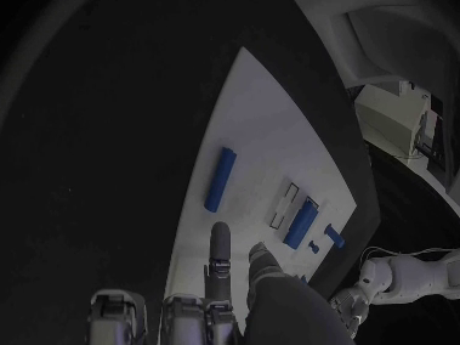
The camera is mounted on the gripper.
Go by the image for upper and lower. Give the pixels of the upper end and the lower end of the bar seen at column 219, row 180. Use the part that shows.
column 230, row 148 and column 209, row 211

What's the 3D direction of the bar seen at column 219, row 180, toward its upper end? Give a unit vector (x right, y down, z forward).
[0.39, -0.92, -0.07]

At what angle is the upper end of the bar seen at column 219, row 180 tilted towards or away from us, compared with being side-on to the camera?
8 degrees towards.

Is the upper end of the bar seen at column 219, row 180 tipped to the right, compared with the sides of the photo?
Yes.

